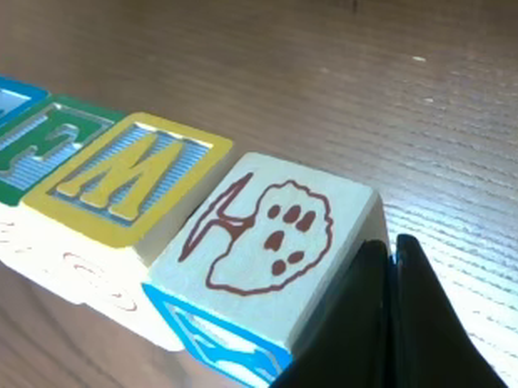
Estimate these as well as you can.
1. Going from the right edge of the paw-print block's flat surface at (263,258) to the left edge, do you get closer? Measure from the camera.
no
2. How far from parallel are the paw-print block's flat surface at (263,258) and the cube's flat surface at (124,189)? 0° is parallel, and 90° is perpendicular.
5 degrees
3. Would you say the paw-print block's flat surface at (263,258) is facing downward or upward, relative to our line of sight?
up
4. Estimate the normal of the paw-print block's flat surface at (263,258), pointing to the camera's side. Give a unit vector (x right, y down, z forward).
[-0.26, -0.62, -0.74]
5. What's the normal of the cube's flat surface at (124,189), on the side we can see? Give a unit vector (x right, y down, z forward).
[-0.26, -0.69, -0.68]
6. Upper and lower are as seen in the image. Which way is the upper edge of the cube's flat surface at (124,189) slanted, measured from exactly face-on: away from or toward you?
away
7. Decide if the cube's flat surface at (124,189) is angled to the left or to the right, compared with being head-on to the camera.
left
